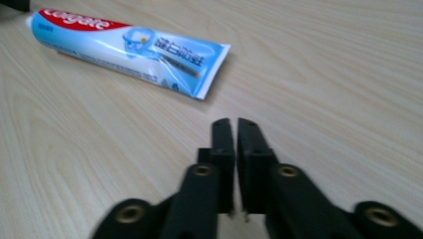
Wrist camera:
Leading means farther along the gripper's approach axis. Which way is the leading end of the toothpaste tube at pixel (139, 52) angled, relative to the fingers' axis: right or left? left
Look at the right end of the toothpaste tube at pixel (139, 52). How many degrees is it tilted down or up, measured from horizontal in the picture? down by 16°
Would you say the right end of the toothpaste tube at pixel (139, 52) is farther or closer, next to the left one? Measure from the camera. closer
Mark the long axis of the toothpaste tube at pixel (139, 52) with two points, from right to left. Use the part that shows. (222, 75) and (27, 20)
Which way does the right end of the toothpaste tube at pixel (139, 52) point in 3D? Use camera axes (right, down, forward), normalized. x=0.94, y=0.30, z=-0.17
